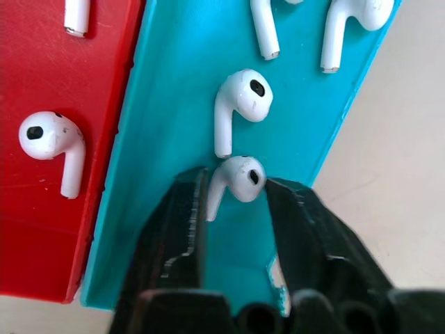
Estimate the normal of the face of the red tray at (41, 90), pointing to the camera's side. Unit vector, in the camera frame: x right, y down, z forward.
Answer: x=0.11, y=0.34, z=-0.93
